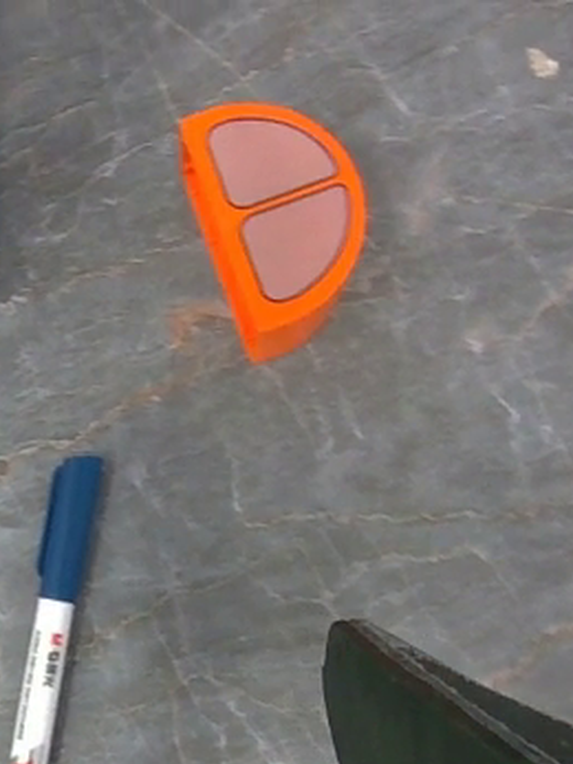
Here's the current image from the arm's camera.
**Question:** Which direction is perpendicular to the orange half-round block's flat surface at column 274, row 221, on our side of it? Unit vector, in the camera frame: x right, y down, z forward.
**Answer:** x=0.09, y=-0.26, z=-0.96

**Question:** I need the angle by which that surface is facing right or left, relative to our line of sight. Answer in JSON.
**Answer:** {"direction": "right", "degrees": 4}

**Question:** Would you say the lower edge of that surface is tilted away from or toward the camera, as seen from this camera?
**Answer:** toward

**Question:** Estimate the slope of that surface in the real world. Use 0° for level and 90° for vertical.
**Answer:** 1°

